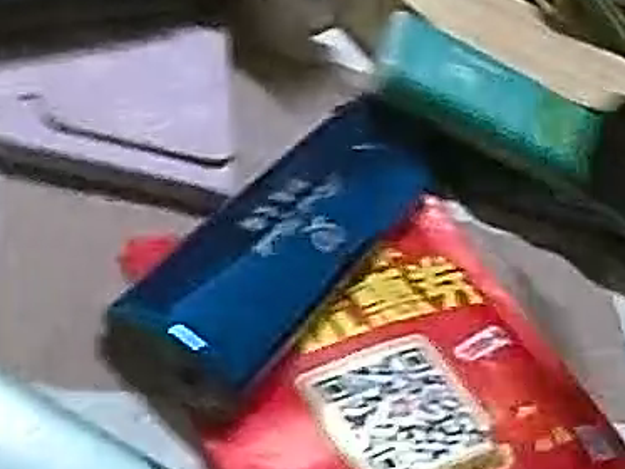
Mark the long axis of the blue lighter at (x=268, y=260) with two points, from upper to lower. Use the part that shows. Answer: (x=394, y=130) and (x=146, y=394)
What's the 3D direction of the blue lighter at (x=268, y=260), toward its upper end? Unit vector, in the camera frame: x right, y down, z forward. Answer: (0.49, -0.52, 0.70)
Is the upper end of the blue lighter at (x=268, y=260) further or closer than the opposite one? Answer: Further
